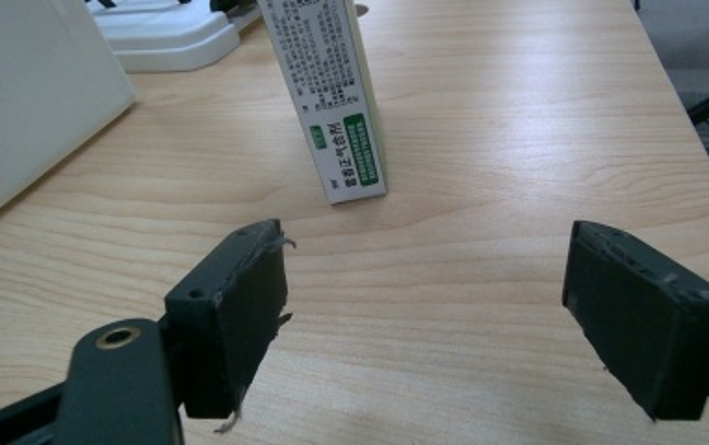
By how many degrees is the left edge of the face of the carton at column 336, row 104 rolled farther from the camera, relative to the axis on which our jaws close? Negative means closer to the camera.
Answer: -6
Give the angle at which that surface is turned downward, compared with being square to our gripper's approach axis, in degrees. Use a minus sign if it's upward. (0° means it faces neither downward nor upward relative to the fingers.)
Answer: 21
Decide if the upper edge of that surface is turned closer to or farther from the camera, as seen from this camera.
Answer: Closer to the camera.
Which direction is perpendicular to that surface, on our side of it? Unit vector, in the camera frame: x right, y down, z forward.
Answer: (0.04, 0.63, -0.77)
